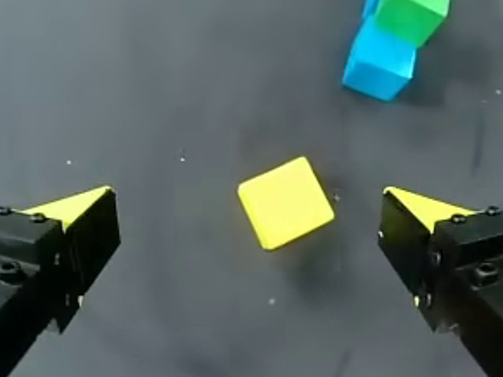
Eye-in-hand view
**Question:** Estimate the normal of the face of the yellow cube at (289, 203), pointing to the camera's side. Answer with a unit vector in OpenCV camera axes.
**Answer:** x=0.05, y=-0.14, z=-0.99

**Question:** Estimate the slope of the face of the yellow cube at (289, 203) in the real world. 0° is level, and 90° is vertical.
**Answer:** 1 degree

